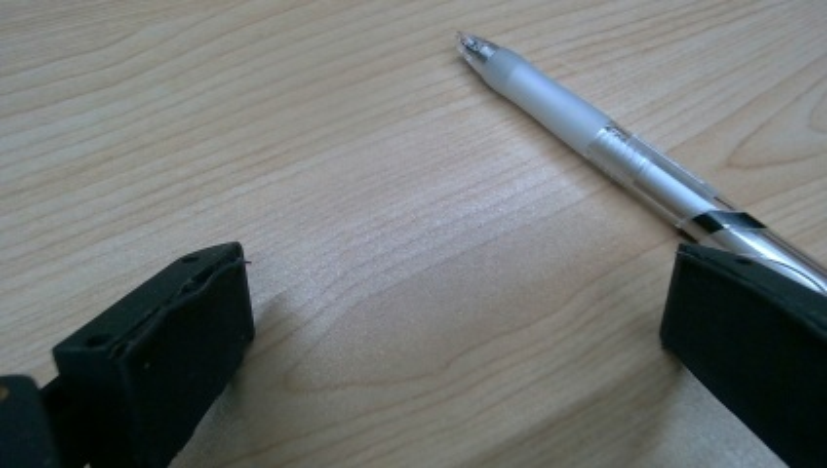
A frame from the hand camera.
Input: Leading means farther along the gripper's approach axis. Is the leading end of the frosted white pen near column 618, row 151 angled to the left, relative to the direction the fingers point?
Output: Yes.
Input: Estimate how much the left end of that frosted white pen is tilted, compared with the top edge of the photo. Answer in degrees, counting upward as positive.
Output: 35
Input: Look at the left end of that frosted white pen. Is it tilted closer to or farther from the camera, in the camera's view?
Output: Farther from the camera.
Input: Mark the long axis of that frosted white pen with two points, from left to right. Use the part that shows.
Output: column 456, row 37 and column 823, row 295
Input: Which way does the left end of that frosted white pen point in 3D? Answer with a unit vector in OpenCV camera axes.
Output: [-0.68, -0.65, 0.33]
